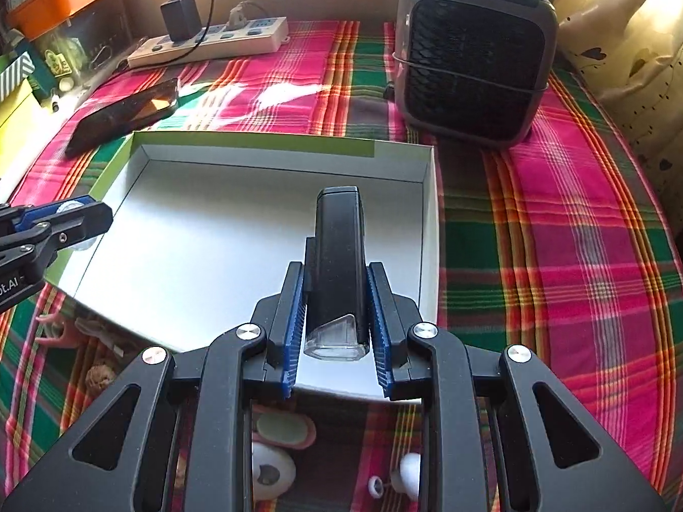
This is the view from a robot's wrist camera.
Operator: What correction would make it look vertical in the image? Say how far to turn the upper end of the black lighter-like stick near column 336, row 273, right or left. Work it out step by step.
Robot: Ends: upper column 336, row 186; lower column 335, row 360
Result: 0°
